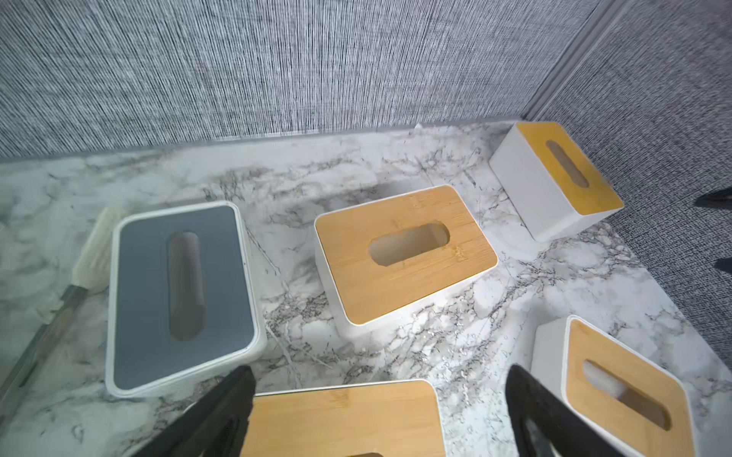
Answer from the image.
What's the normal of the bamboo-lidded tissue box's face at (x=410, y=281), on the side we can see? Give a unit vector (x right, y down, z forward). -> (0.19, -0.51, -0.84)
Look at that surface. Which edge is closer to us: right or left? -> Left.
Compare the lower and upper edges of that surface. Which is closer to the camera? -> Lower.
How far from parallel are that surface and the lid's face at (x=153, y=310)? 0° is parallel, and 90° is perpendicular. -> 0°.
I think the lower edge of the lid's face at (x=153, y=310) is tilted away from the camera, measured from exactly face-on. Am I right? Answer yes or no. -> No.
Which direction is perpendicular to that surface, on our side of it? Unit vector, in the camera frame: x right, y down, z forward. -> (0.19, -0.52, -0.83)
